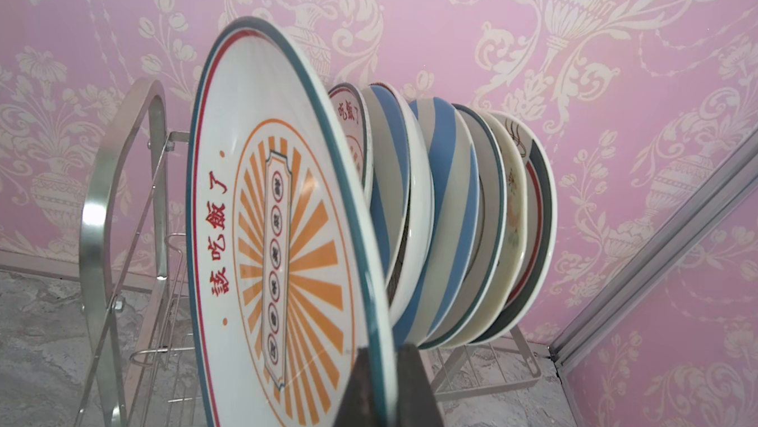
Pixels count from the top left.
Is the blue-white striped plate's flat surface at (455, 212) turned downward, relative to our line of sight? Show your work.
Normal (right, down, forward): [-0.85, -0.19, -0.49]
Result: no
